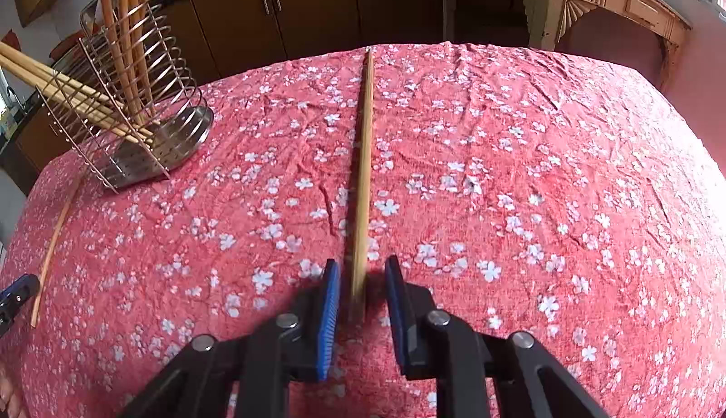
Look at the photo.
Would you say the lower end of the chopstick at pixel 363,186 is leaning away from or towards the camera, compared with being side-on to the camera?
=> Towards.
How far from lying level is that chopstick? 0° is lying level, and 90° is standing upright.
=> 0 deg.
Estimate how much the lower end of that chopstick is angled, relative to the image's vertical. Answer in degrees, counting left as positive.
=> 3
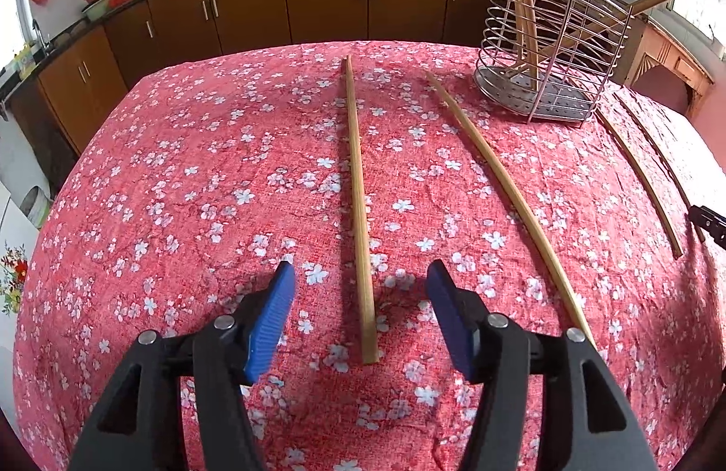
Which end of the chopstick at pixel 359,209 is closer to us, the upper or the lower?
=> Lower.
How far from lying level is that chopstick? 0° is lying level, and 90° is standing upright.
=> 0 deg.
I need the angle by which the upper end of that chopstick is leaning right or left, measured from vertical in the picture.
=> Left by 4 deg.
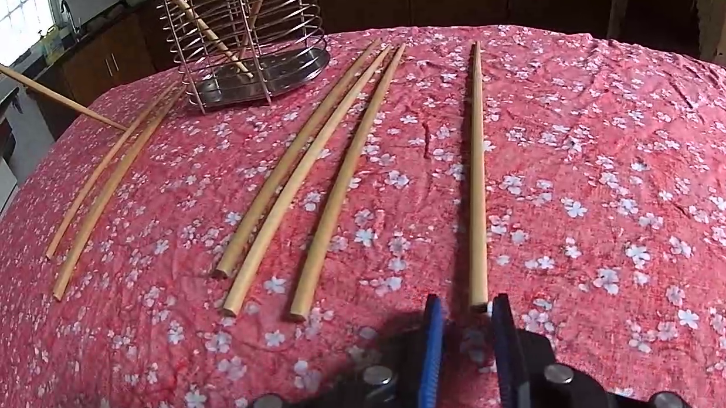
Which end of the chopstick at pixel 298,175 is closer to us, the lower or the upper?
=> Lower.
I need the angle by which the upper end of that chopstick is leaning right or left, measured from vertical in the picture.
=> Right by 31 deg.
